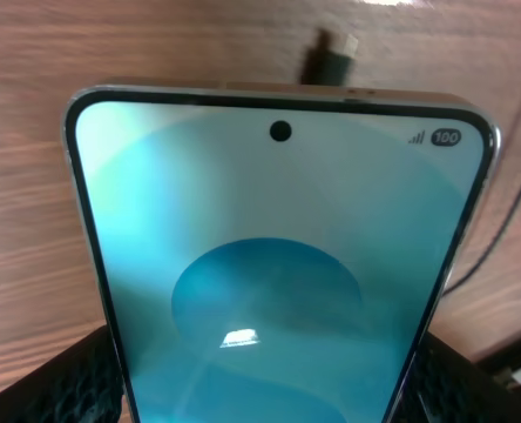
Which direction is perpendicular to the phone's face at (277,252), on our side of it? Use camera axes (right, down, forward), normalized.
x=0.00, y=0.48, z=-0.88
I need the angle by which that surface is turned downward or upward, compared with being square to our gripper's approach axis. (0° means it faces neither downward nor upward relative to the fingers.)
3° downward.
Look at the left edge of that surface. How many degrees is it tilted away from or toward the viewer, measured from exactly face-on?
2° toward the viewer.
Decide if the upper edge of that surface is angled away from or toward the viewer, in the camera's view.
Toward the viewer.
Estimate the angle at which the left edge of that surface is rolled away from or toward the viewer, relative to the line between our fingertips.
1° toward the viewer.
